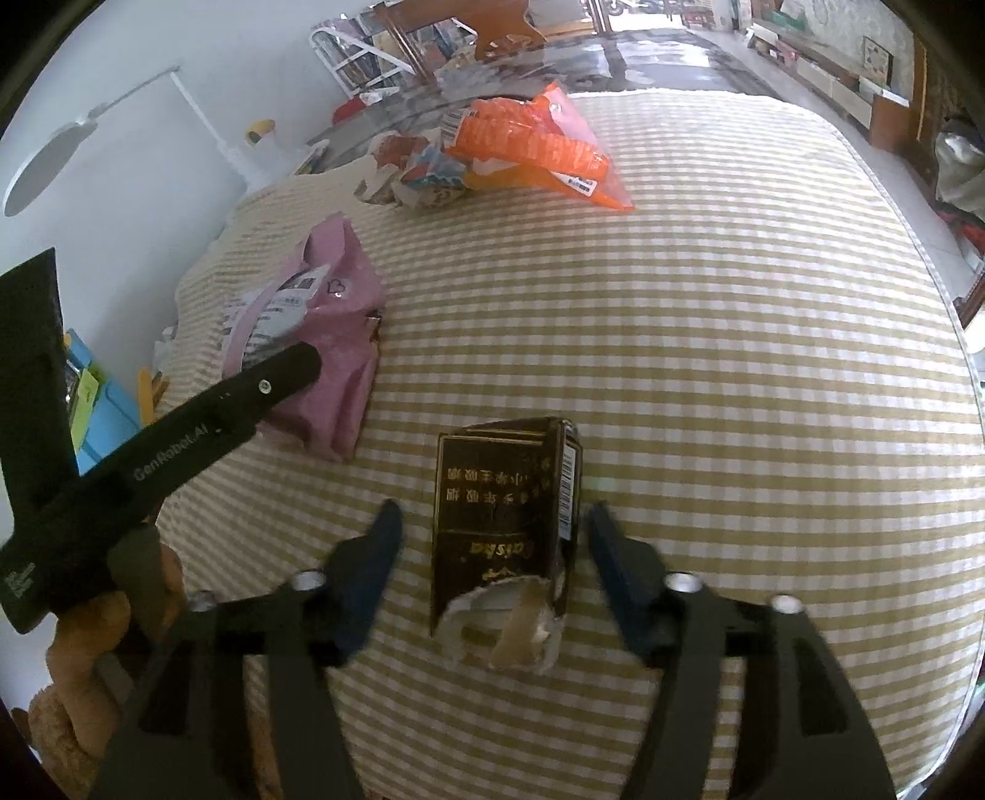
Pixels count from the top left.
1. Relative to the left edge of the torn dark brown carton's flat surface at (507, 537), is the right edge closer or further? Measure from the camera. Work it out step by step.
Normal (right, down, forward): [-0.24, -0.33, -0.91]
Result: Closer.
